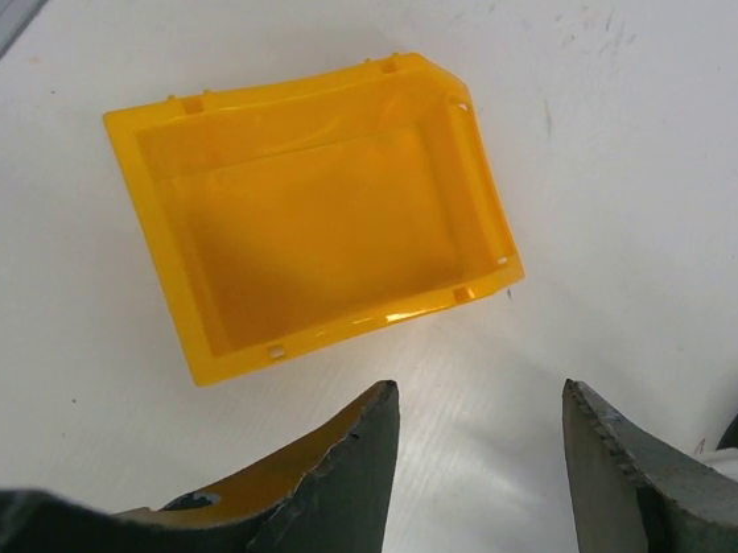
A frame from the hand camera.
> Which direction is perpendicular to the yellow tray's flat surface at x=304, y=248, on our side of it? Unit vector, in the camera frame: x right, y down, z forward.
(0.12, -0.10, -0.99)
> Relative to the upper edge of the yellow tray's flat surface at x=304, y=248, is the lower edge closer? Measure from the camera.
yes
